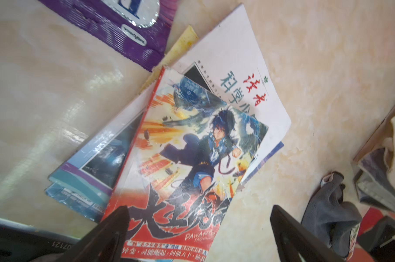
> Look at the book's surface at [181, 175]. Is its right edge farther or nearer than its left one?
Farther
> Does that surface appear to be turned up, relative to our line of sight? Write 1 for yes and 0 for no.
0
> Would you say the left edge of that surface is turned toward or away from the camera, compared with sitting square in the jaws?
Toward the camera
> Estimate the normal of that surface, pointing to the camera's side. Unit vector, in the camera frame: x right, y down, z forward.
x=0.30, y=0.25, z=-0.92
